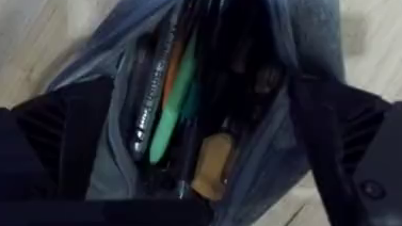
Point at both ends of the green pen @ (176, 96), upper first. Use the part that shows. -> (199, 31) and (153, 164)
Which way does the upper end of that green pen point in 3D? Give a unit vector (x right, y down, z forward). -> [0.32, -0.88, -0.34]
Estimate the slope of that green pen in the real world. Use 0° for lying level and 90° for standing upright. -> 4 degrees.
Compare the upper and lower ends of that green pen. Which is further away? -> The lower end.
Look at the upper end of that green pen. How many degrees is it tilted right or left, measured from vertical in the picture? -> 19 degrees right.
